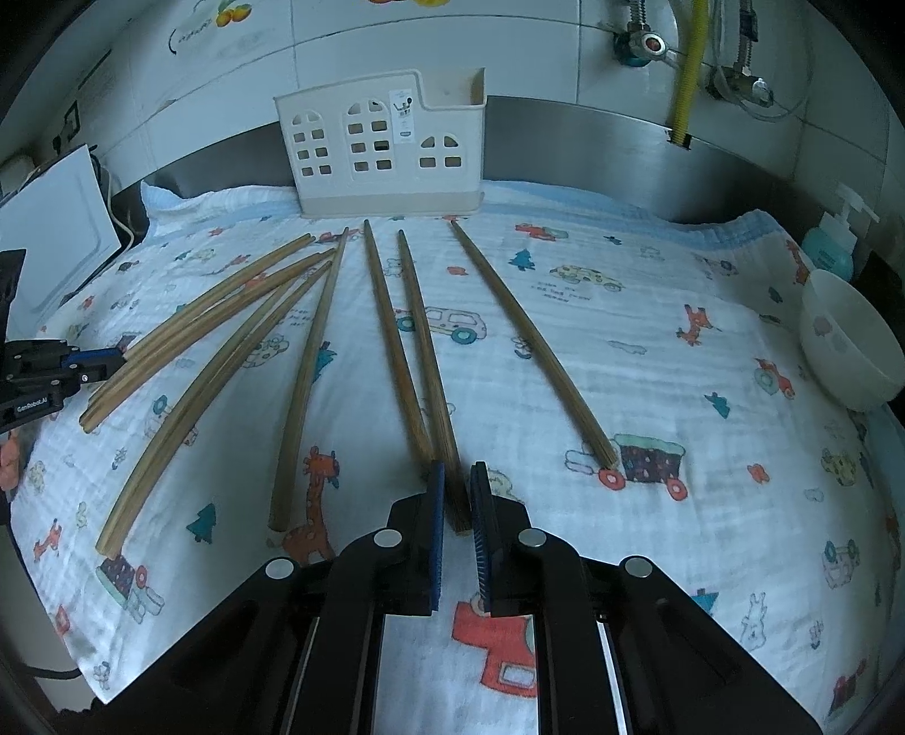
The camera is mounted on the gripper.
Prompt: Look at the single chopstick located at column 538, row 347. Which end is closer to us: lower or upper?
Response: Lower

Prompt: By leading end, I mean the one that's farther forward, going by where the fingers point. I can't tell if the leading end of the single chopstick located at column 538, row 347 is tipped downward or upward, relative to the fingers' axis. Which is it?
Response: Up

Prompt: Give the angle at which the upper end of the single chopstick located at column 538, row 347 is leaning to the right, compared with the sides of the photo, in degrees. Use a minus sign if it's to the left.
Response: -33

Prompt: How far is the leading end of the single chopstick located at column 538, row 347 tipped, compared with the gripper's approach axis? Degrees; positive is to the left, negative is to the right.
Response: 19

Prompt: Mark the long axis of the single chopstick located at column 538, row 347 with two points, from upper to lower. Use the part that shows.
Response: column 454, row 228 and column 612, row 471

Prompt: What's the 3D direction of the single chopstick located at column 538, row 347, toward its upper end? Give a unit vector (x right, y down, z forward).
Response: [-0.28, -0.70, 0.66]

